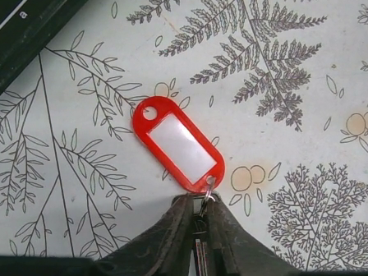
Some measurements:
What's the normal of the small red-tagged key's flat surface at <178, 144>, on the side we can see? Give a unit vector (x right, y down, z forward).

[0.07, -0.07, -1.00]

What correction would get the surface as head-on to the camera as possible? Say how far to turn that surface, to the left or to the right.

turn it to the left by 3 degrees

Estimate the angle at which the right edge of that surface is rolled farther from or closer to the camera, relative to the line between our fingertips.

farther from the camera by 7 degrees

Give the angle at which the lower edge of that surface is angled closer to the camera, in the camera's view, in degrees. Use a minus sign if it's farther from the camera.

3

